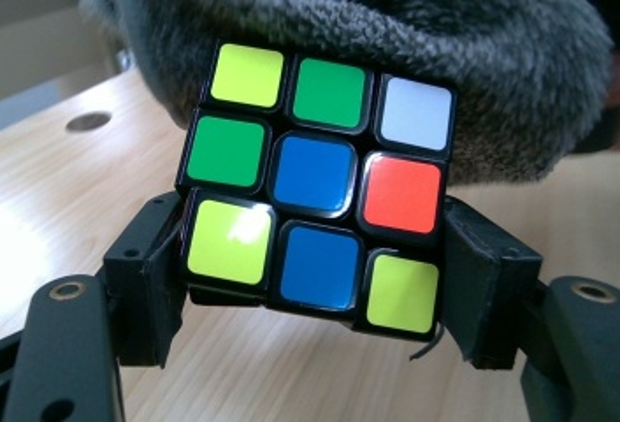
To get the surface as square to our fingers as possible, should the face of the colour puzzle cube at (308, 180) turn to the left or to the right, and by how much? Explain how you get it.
Normal (right, down, forward): x=0.14, y=-0.12, z=-0.98
Fingers: x=-0.12, y=-0.30, z=0.95
Result: Turn it left by 1°
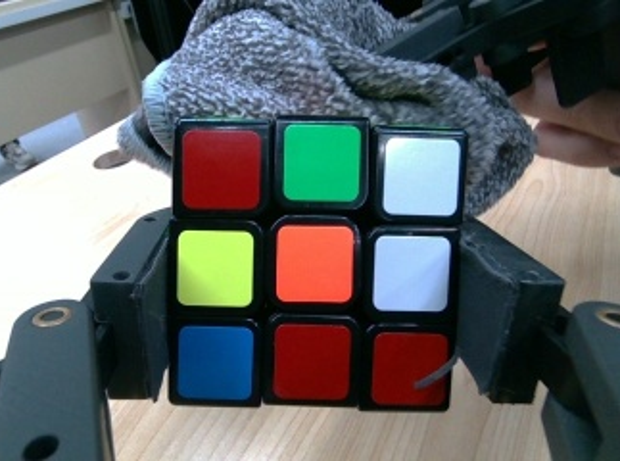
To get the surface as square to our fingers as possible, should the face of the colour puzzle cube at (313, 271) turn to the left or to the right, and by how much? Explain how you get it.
Normal (right, down, forward): x=0.06, y=0.06, z=-1.00
Fingers: x=-0.11, y=-0.30, z=0.95
Result: Turn it right by 3°
